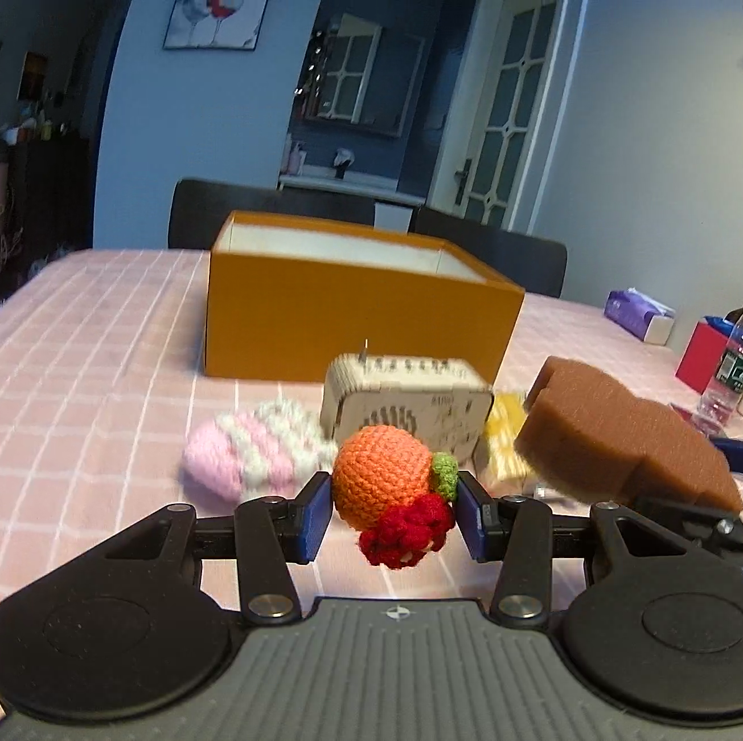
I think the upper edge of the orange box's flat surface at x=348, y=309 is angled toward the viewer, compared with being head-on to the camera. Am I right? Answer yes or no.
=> Yes
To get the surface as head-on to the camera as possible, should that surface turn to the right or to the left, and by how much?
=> Turn it left by 11°
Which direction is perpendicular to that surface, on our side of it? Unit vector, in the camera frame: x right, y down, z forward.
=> (0.22, 0.50, -0.84)
